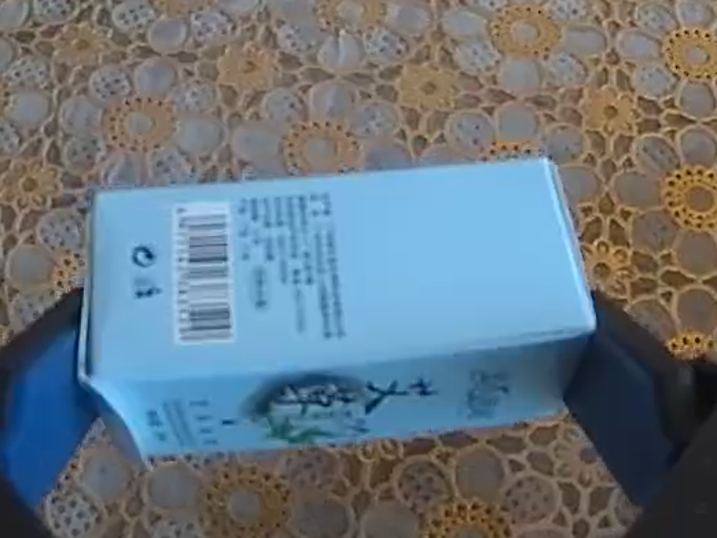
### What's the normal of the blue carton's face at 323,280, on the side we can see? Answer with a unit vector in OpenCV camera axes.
x=0.00, y=-0.51, z=-0.86

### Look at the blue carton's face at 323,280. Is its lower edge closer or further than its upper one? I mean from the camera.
Closer.

